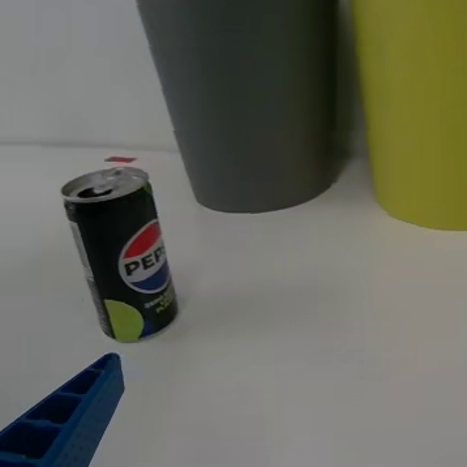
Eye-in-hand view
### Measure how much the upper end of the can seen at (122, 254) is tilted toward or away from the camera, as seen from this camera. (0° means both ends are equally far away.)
24° toward

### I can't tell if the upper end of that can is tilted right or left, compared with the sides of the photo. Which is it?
Left

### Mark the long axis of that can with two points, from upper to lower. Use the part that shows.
(99, 170) and (146, 337)

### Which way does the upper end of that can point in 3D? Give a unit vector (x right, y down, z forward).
x=-0.16, y=-0.90, z=-0.41

